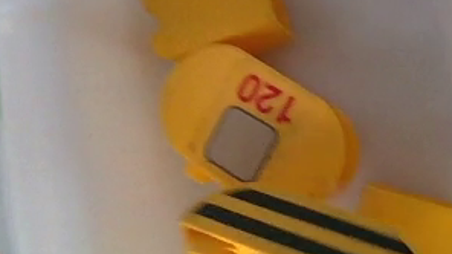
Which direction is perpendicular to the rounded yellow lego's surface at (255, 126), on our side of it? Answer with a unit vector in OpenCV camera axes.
[-0.32, -0.06, -0.95]
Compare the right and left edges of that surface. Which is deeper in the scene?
the left edge
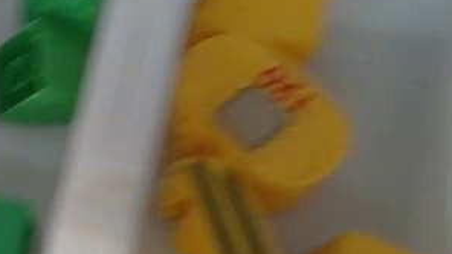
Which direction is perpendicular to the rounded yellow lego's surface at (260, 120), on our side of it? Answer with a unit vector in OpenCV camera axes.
[0.19, -0.41, -0.89]
